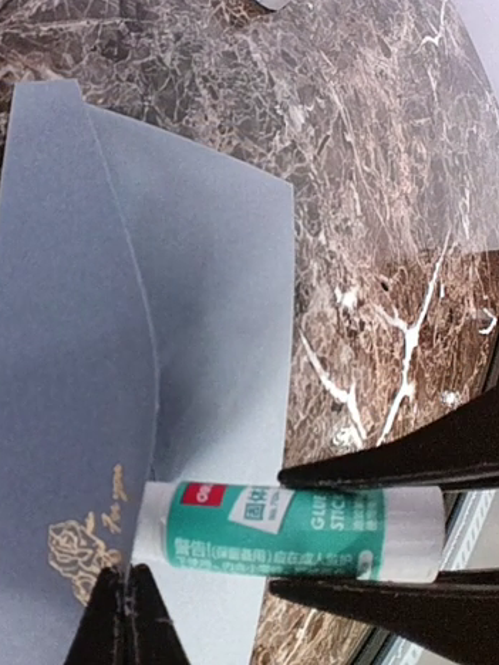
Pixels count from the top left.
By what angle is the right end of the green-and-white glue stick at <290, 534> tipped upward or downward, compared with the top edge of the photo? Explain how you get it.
Ends: right <444, 535>; left <137, 522>
Result: Down by 2 degrees

